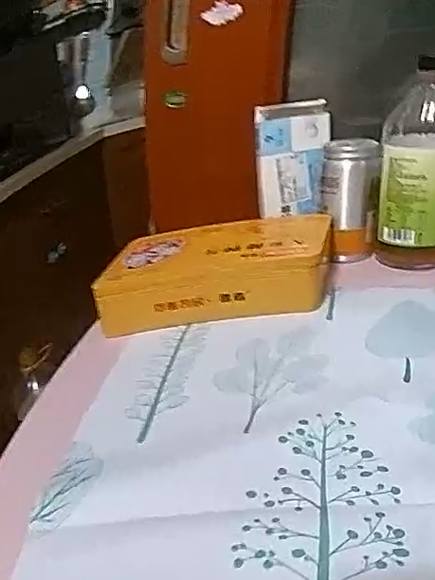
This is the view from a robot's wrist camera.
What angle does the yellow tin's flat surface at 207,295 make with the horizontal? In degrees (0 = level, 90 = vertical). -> 81 degrees.
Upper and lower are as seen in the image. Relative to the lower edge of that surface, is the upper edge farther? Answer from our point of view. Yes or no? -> No.
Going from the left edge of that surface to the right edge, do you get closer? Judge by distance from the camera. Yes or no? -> Yes.
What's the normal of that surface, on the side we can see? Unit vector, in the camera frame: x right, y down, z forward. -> (-0.23, 0.29, -0.93)
